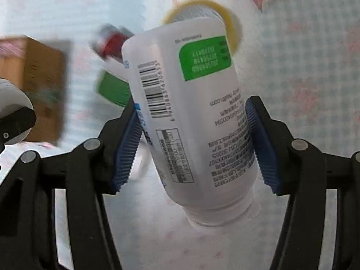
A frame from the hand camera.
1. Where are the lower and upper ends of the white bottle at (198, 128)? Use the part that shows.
(227, 230) and (171, 23)
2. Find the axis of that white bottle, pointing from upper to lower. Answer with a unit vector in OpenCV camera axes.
[0.25, 0.89, 0.37]
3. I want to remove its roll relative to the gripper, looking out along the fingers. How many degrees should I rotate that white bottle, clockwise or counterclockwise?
turn it clockwise by 15°
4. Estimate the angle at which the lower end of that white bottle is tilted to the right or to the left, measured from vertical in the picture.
to the right by 15°
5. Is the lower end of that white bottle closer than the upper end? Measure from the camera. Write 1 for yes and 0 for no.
0
